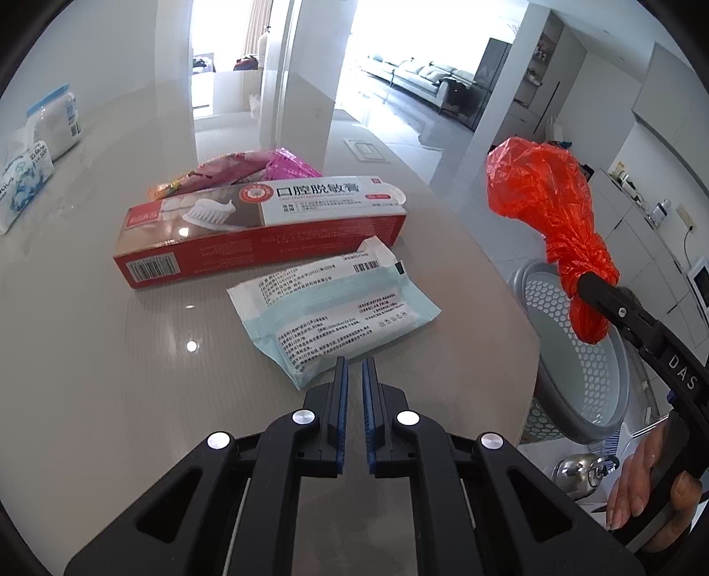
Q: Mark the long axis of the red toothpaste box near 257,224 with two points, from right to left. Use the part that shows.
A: 405,208 and 114,258
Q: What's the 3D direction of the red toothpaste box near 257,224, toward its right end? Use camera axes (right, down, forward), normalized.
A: (0.91, -0.19, 0.38)
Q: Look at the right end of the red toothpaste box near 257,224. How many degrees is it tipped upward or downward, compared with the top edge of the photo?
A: Upward by 10°
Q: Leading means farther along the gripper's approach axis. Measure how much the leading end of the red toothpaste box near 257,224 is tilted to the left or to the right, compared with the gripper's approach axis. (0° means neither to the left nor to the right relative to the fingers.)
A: To the right by 66°
